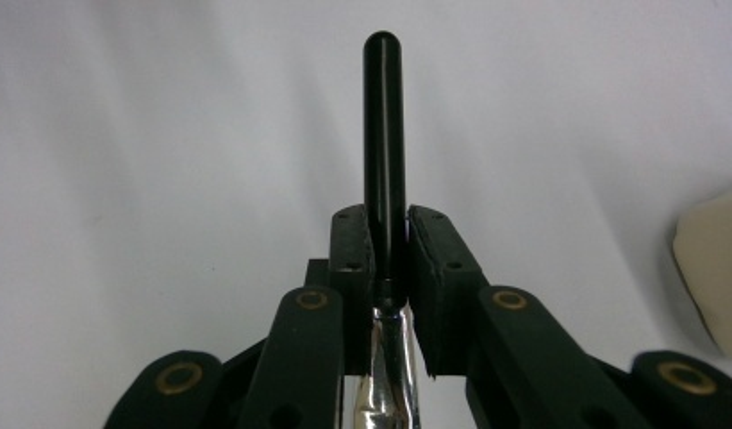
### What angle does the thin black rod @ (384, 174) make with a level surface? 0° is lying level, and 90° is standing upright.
6°

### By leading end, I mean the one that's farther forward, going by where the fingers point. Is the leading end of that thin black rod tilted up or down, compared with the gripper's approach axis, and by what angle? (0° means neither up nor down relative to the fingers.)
70° up

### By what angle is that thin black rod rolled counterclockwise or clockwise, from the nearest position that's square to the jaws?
3° counterclockwise

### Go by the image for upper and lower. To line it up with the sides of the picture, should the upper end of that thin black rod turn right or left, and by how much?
turn it 3° right

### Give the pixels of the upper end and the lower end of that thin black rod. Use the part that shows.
(378, 33) and (390, 306)

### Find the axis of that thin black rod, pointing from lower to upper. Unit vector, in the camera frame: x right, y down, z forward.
x=-0.04, y=-1.00, z=0.04

